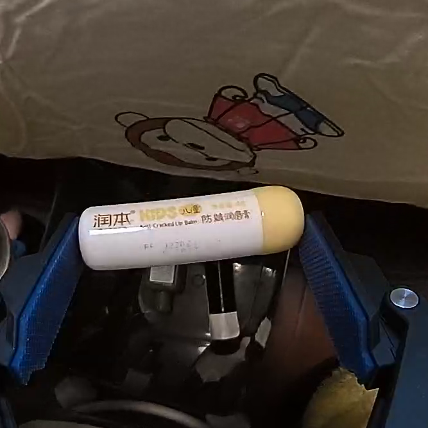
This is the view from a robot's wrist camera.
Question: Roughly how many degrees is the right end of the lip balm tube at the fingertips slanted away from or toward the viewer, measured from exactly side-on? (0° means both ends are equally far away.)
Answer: Away by 1 deg.

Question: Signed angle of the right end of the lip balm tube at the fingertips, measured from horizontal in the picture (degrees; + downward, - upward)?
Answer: -7

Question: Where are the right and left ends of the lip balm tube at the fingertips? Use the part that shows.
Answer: (x=303, y=214) and (x=79, y=242)

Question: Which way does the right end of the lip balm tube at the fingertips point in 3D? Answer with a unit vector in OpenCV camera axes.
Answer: (0.99, -0.13, 0.07)

